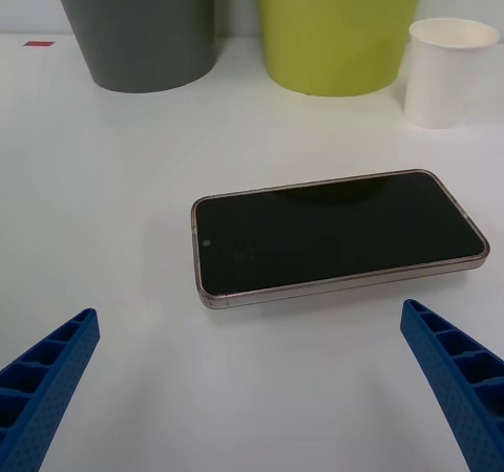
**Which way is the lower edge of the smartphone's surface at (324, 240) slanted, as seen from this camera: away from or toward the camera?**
Toward the camera

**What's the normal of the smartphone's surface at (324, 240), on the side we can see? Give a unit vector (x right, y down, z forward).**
[-0.03, -0.68, -0.73]

